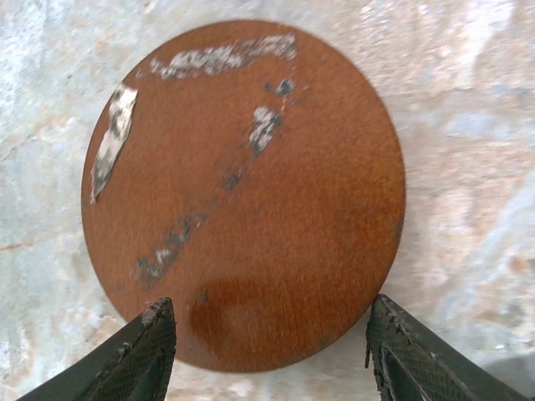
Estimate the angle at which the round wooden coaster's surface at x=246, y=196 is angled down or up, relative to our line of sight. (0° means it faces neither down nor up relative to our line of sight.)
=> up by 3°
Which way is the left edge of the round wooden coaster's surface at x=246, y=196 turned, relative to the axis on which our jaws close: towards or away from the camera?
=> away from the camera
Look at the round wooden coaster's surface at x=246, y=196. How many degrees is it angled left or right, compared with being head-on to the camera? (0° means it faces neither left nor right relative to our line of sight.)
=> left by 20°
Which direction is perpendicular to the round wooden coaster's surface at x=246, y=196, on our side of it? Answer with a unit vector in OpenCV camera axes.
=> (-0.29, -0.04, -0.96)
